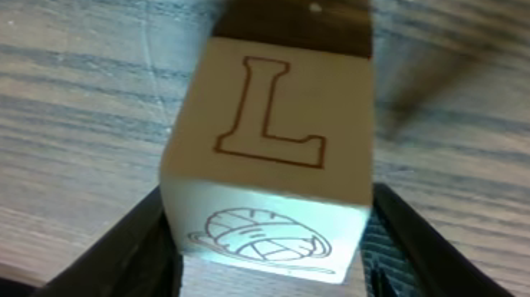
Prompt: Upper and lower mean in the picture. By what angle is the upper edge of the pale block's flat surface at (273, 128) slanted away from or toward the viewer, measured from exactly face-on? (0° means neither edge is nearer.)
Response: 30 degrees away from the viewer.

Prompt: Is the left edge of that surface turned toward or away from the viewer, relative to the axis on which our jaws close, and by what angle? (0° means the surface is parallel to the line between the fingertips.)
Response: 1 degree toward the viewer.

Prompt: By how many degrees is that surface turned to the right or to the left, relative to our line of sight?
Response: 2 degrees to the right.

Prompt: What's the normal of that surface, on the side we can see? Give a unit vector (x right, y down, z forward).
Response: (0.01, -0.47, -0.88)

